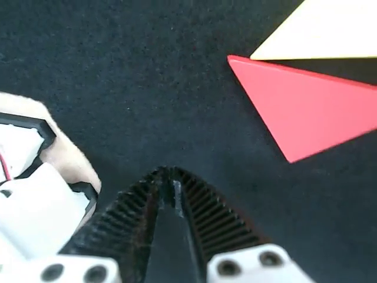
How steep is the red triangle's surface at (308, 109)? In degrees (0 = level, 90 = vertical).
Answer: 1 degree
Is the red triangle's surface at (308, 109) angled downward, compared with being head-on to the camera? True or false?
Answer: True
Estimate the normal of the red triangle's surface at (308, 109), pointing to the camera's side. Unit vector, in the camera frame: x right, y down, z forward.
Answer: [-0.10, 0.50, -0.86]
